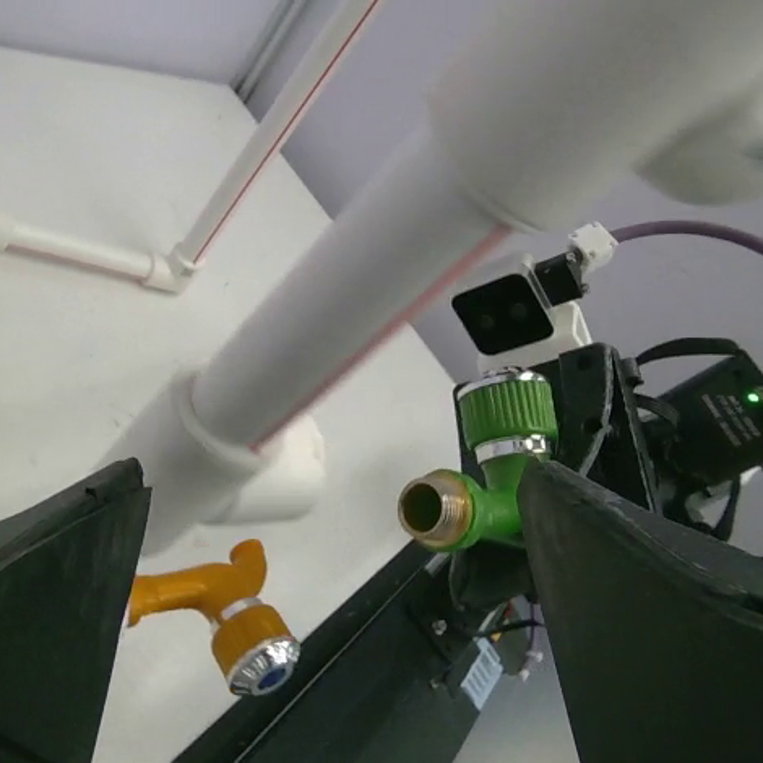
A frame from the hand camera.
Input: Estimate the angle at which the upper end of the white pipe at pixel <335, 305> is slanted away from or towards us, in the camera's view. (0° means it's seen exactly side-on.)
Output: 37 degrees towards
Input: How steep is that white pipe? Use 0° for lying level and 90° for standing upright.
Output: 88 degrees
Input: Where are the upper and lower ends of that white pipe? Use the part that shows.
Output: <466, 171> and <211, 432>
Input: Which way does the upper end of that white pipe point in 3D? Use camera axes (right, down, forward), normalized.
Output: [0.62, -0.52, -0.59]
